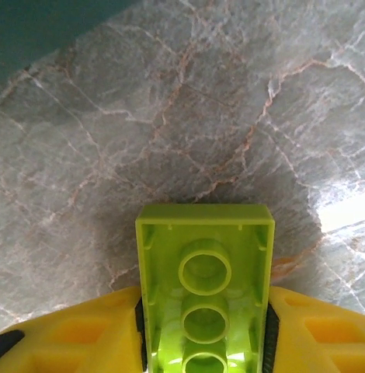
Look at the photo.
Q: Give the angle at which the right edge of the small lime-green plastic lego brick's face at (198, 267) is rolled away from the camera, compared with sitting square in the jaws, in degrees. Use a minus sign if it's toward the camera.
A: 1
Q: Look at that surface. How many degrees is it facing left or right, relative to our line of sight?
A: left by 1°
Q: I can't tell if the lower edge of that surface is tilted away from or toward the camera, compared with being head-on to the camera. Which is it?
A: away
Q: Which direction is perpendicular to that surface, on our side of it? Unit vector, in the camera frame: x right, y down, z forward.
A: x=-0.07, y=0.29, z=-0.95
